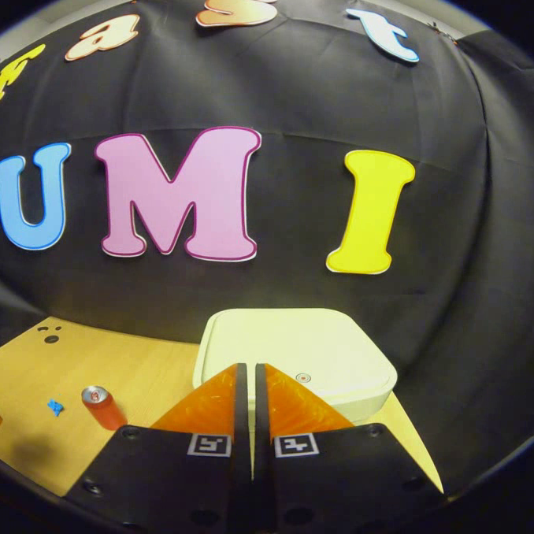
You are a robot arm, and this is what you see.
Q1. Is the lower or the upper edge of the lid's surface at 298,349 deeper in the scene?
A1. The upper edge

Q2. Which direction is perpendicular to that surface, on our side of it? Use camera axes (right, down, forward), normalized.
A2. x=0.04, y=-0.97, z=-0.26

